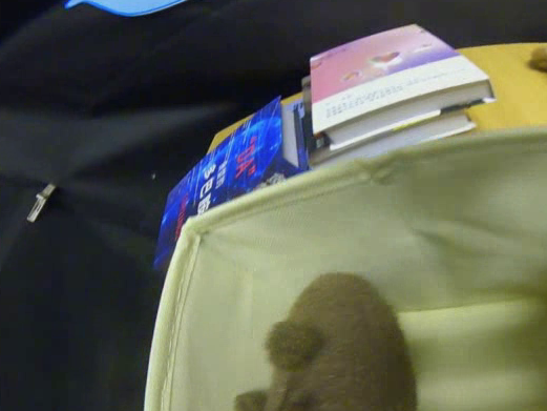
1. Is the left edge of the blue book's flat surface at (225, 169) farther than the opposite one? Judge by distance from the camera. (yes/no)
yes
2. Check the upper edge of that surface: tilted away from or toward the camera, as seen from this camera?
away
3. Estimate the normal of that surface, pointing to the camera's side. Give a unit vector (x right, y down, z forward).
[-0.67, -0.49, -0.55]
